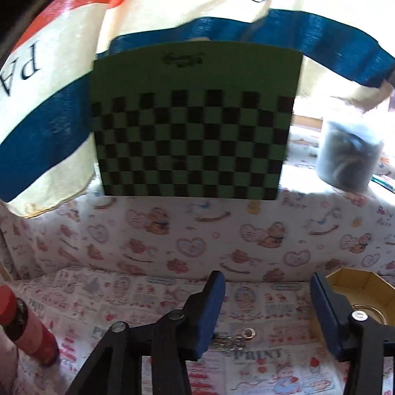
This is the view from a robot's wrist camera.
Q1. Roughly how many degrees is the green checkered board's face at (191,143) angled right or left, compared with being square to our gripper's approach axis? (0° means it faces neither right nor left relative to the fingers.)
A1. 7 degrees right.

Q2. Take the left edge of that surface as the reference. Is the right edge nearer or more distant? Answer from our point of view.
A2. Nearer.

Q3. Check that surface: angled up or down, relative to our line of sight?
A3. Down.

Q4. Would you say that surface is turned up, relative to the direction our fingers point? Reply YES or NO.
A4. NO

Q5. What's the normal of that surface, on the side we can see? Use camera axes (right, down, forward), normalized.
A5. (-0.15, 0.51, -0.85)

